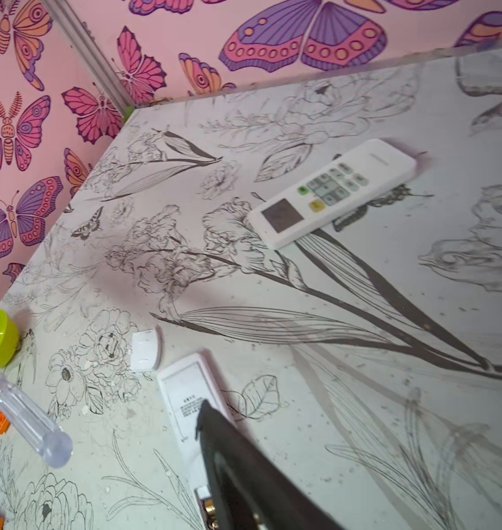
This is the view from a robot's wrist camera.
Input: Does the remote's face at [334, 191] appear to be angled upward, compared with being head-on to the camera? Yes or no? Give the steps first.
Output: Normal (right, down, forward): x=-0.30, y=-0.49, z=-0.82
Result: Yes.
